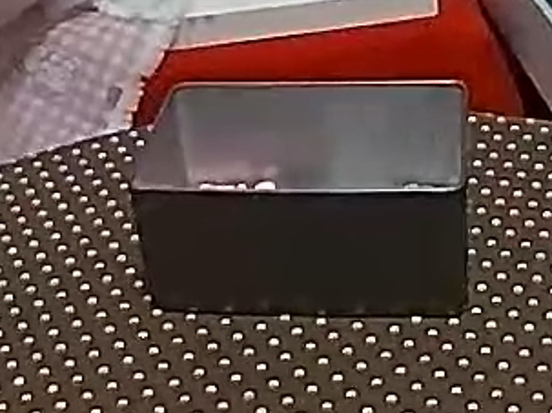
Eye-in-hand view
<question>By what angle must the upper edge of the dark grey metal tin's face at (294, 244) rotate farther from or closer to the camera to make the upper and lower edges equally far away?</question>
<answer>Turn it 36° farther from the camera.</answer>
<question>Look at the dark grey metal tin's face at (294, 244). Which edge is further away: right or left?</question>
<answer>Left.</answer>
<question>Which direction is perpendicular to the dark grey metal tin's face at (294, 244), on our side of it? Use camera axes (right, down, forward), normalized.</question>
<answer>x=-0.13, y=0.56, z=-0.82</answer>
